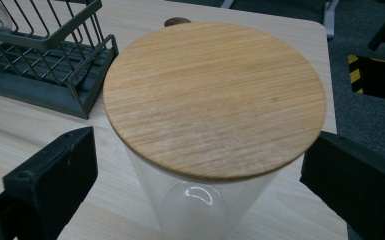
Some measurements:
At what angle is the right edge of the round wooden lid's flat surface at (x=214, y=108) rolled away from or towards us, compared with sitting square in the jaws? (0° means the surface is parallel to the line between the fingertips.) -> 1 degree towards us
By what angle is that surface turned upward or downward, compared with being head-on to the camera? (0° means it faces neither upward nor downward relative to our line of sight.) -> 39 degrees upward
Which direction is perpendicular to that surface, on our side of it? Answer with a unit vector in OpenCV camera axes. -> x=0.05, y=-0.59, z=-0.81
